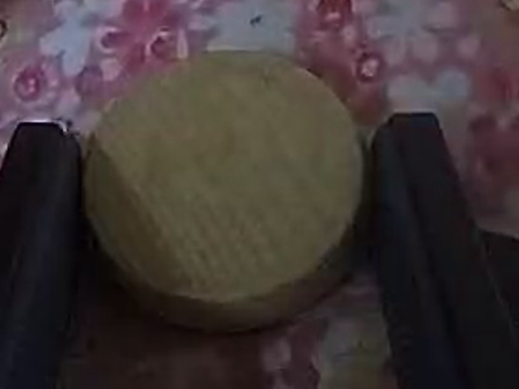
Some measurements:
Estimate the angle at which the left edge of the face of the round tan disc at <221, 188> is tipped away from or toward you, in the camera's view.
8° away from me.
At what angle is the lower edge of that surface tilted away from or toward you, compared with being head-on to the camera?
27° toward me.
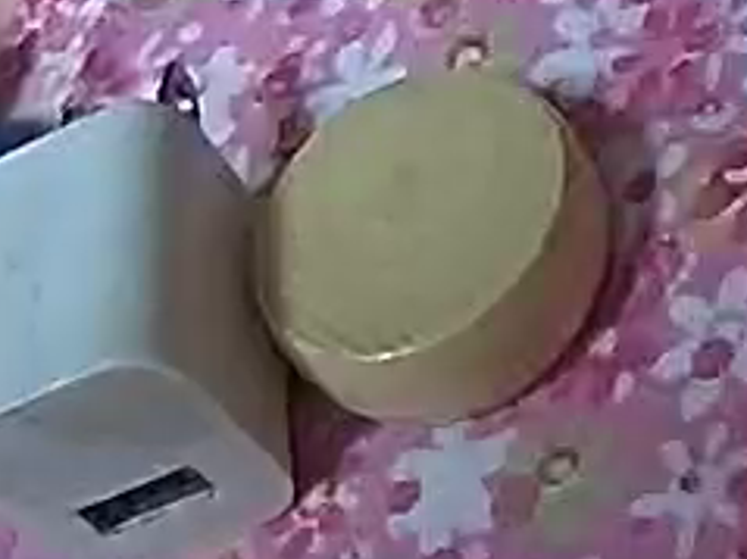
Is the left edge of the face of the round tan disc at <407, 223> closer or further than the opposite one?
Further.
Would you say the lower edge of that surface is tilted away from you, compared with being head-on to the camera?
No.
